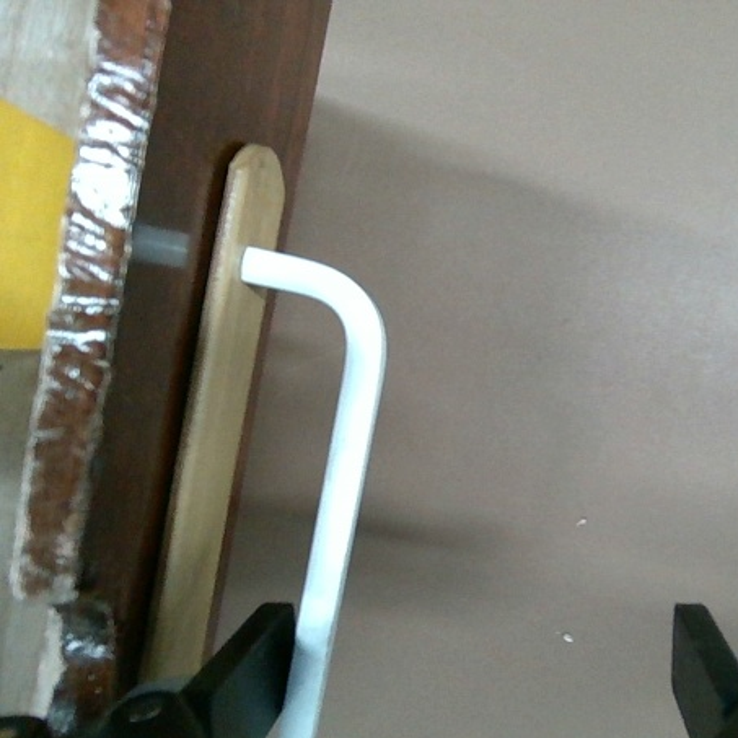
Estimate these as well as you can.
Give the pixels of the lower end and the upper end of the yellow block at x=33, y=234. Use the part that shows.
x=16, y=349 and x=50, y=115
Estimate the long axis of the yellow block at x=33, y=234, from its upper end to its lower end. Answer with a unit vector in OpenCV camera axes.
[-0.15, 0.99, 0.00]
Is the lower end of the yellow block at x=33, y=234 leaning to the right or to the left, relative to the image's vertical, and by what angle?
8 degrees left
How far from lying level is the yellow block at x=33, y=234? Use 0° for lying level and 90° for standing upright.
2 degrees
